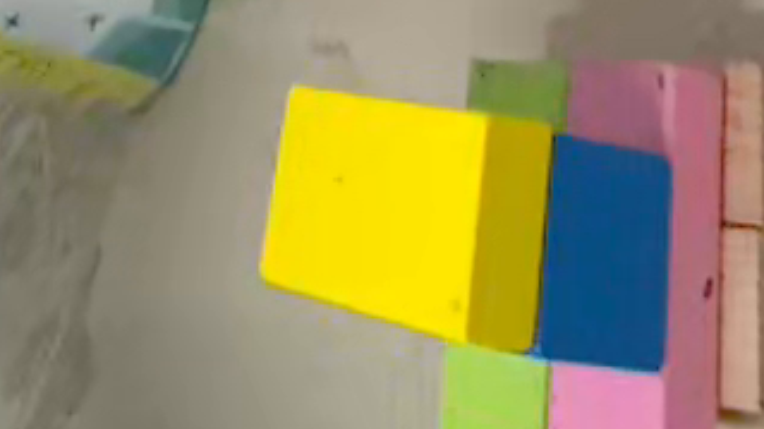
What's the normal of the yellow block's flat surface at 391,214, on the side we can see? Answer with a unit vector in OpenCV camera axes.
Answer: [-0.78, -0.12, -0.61]
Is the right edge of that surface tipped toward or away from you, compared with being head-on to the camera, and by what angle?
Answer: 52° toward
